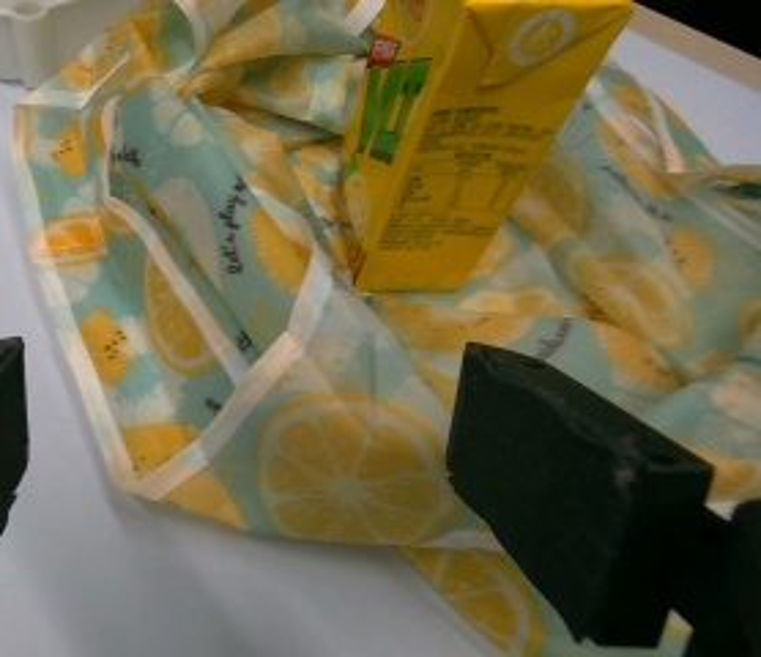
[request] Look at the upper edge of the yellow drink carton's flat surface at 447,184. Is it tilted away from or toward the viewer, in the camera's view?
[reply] toward
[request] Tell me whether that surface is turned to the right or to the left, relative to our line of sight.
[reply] right
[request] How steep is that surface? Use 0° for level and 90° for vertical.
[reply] 88°
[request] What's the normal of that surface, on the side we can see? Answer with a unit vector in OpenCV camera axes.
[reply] (0.20, 0.80, -0.56)
